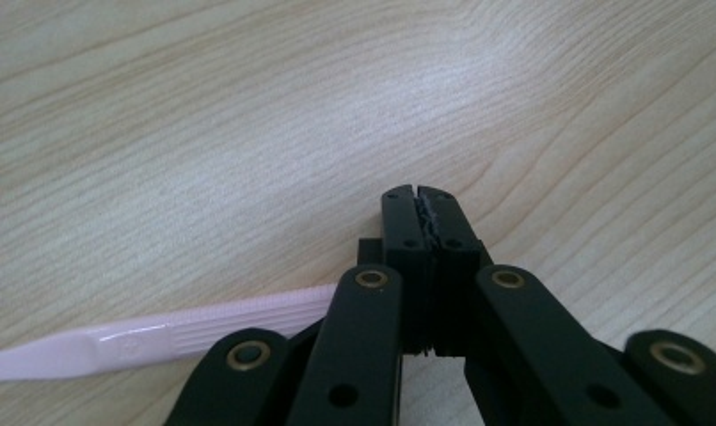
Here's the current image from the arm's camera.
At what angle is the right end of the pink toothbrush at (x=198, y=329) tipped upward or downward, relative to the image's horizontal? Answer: 13 degrees up
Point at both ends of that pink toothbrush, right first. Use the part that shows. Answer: (x=337, y=298) and (x=0, y=373)
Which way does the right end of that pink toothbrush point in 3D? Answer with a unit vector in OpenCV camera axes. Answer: x=0.98, y=-0.19, z=0.10
